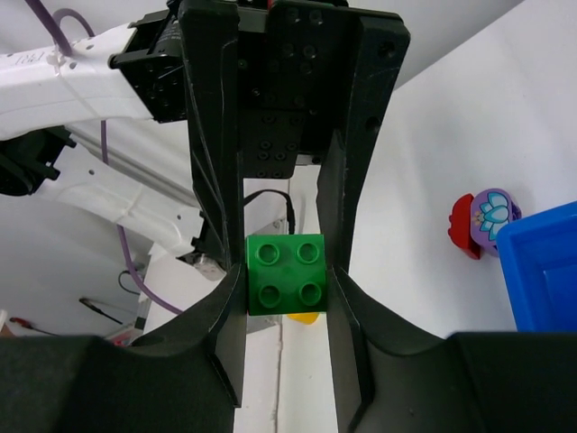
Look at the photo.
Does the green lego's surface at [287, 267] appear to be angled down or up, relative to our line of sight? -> Up
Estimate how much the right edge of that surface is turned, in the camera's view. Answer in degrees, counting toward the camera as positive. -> -6
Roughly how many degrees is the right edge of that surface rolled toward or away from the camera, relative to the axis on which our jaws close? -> 7° away
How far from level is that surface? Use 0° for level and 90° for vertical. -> 55°
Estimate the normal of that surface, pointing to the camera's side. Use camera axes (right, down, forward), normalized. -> (0.11, -0.31, -0.95)
